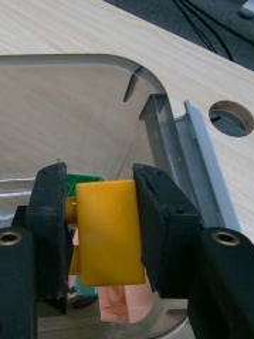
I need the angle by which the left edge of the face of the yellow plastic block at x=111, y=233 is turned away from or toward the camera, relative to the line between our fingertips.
Away by 4°

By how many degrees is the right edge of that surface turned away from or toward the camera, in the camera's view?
Away by 3°

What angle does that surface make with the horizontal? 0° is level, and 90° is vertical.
20°

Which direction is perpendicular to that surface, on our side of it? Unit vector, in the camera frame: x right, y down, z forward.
x=0.10, y=-0.15, z=-0.98

